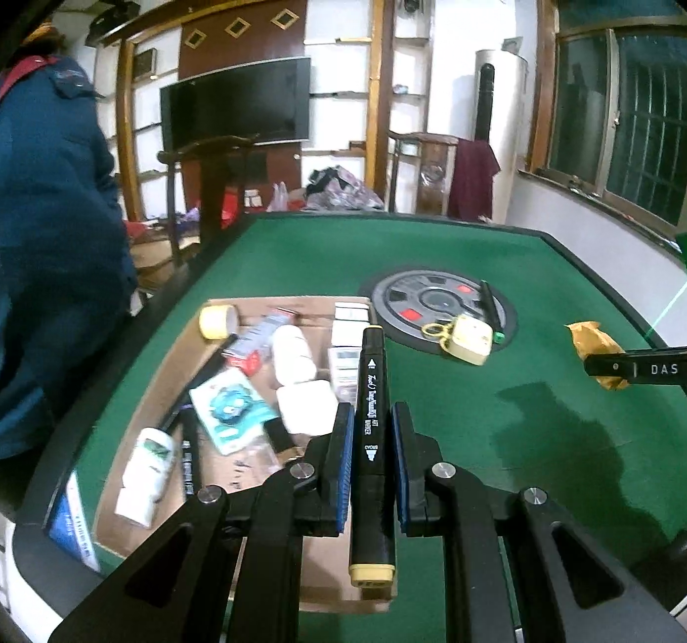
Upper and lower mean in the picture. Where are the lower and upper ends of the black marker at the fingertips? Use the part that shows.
(371,587) and (372,326)
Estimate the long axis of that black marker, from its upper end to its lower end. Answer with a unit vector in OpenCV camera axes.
[-0.08, 0.50, -0.86]
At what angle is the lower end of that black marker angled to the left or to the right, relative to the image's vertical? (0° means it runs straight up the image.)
0°
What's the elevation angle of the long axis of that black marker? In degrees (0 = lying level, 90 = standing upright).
6°
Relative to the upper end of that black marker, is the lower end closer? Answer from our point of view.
yes
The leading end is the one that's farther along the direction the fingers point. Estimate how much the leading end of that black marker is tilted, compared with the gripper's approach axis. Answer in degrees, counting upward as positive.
18
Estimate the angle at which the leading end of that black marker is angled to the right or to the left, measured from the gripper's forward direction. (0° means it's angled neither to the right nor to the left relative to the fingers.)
1° to the right
